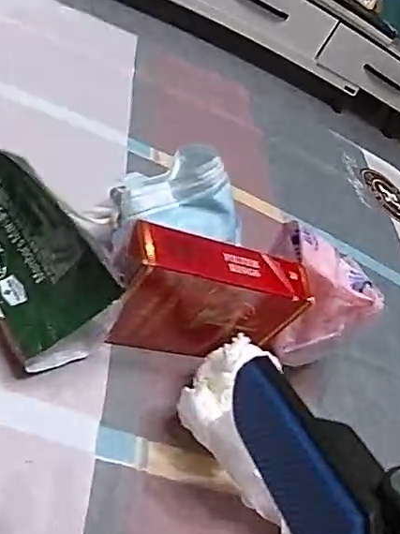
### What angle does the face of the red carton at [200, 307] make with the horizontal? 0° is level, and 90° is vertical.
90°.

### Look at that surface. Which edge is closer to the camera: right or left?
Left.

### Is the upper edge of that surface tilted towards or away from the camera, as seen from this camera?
Towards.

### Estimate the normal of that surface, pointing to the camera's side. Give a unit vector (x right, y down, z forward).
(0.21, 0.77, -0.60)

